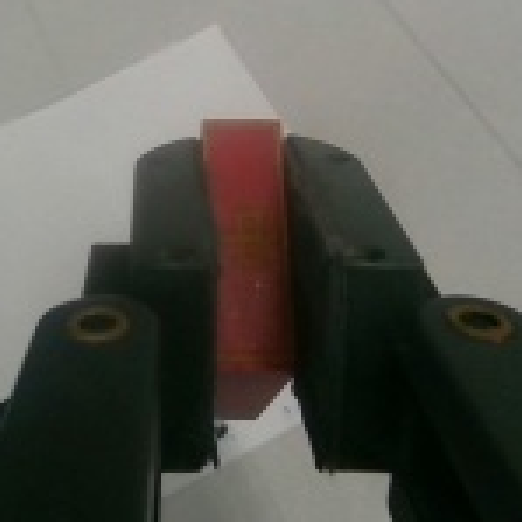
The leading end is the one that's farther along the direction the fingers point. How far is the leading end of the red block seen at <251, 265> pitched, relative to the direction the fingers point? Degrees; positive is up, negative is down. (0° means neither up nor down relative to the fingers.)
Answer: 40
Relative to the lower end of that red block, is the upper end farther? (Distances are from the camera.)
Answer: yes
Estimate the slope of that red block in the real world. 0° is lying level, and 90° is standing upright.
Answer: 2 deg
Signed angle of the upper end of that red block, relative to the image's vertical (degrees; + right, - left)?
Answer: -3
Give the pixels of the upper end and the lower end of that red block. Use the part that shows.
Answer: <242, 119> and <260, 418>
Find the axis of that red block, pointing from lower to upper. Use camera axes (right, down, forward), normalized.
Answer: (-0.06, -0.91, 0.41)
